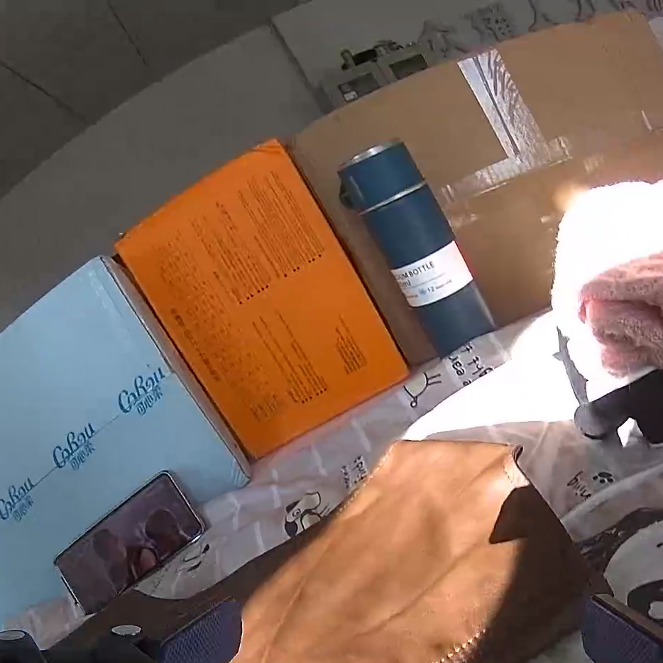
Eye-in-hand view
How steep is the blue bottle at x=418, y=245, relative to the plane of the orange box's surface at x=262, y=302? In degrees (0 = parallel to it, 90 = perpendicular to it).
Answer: 1°.
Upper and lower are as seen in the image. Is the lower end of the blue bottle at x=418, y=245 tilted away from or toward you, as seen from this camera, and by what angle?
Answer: 7° away.
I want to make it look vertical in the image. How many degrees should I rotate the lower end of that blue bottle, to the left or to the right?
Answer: Turn it 29° left.
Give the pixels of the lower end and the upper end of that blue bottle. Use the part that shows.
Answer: x=469, y=342 and x=364, y=150
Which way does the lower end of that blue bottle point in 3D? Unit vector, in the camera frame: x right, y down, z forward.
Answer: x=0.51, y=0.84, z=0.17
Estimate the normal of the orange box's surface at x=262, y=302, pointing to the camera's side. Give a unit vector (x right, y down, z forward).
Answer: x=-0.03, y=0.20, z=-0.98
